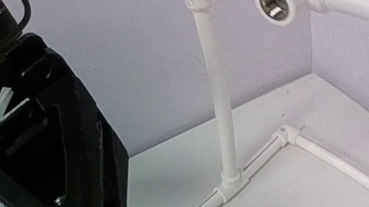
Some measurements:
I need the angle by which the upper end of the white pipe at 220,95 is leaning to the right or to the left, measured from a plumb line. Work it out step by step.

Ends: upper 202,9; lower 231,183
Axis, lower to upper (right, down, forward): (-0.19, -0.79, -0.58)
Up: (-0.21, -0.80, -0.56)
Result: 1° right

